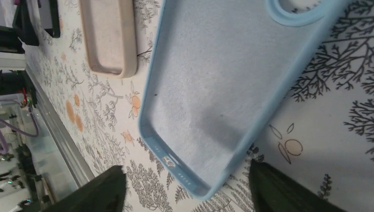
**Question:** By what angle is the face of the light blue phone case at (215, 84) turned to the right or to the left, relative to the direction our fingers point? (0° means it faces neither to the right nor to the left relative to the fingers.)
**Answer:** 41 deg left

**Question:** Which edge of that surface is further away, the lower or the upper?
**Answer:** lower

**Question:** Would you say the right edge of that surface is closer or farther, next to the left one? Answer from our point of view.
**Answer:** closer

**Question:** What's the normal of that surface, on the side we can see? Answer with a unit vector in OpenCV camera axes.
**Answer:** x=-0.68, y=0.21, z=-0.70

